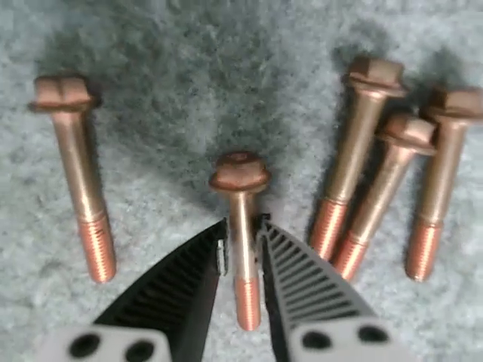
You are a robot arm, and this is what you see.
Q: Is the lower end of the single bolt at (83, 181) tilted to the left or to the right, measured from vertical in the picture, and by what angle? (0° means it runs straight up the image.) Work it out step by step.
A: Ends: lower (106, 282); upper (60, 75)
Result: 13° to the right
